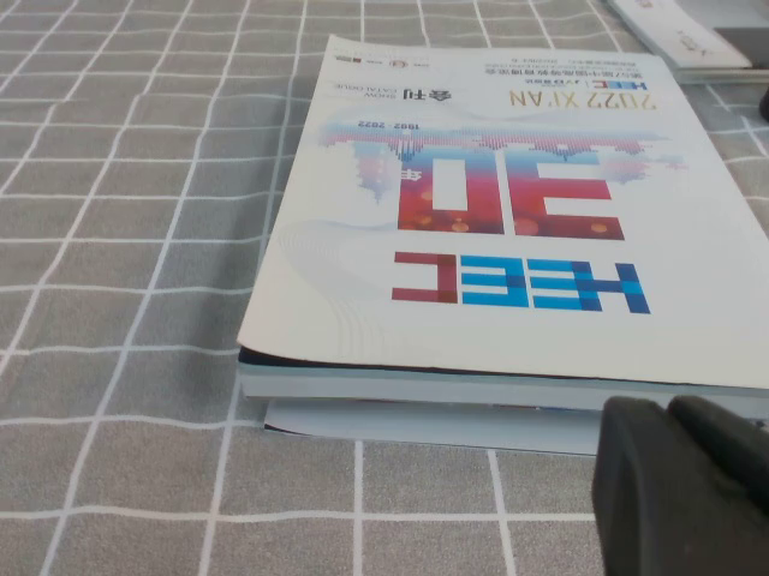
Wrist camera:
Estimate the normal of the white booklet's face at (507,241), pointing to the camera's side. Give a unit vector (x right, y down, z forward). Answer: [-0.03, -0.77, -0.64]
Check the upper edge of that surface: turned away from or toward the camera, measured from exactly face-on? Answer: Away
